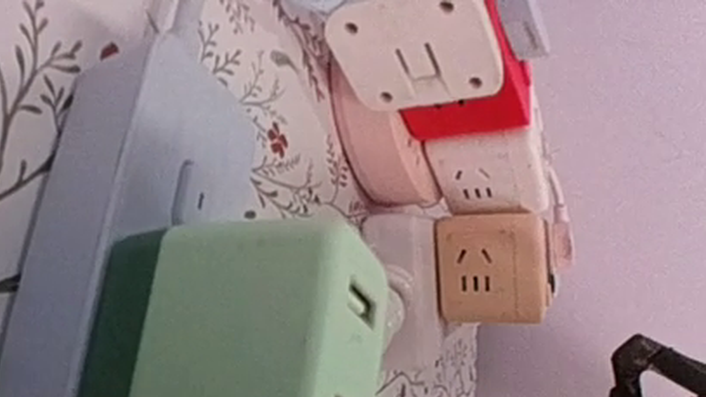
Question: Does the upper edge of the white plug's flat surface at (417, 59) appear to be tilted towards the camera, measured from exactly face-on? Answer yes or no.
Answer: Yes

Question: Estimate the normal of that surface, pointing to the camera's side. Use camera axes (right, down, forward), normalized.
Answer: (-0.18, 0.74, -0.65)

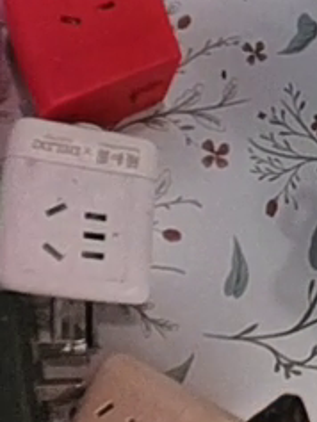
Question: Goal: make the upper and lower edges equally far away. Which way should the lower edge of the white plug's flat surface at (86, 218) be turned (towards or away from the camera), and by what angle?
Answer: Turn it away from the camera by 6°

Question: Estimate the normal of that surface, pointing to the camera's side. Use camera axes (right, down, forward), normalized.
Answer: (0.11, -0.12, -0.99)

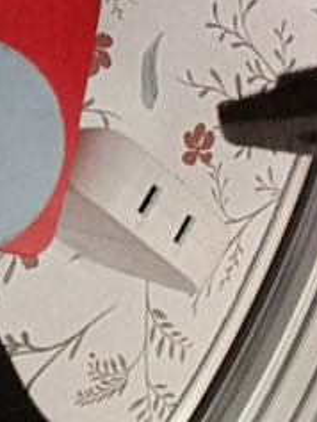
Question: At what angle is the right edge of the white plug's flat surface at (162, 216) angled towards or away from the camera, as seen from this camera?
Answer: Away from the camera by 39°

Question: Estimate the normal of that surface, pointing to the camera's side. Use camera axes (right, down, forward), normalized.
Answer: (0.62, 0.13, -0.78)

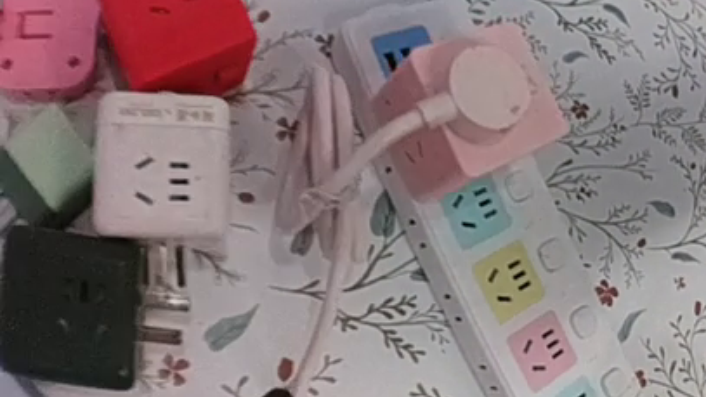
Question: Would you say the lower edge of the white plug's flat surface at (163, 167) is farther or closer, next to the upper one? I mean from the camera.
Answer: Closer

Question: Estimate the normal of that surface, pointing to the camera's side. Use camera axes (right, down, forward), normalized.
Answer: (0.28, -0.16, -0.95)

